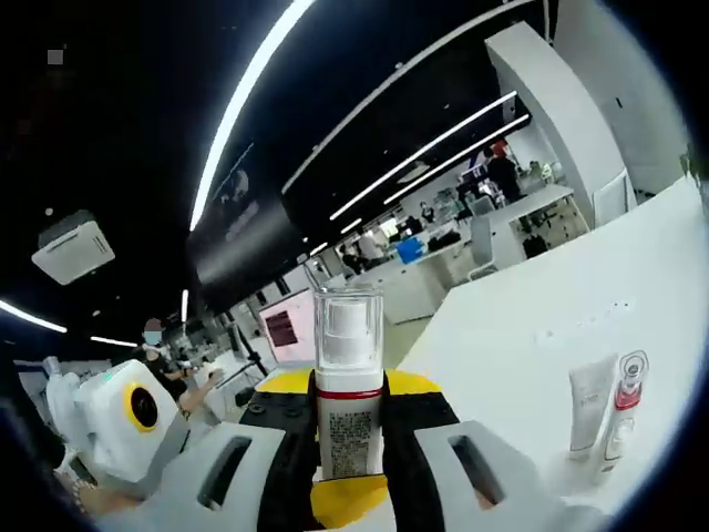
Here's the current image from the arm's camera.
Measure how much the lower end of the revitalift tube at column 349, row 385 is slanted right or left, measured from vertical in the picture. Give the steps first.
Ends: lower column 347, row 480; upper column 351, row 288
Result: left by 1 degree
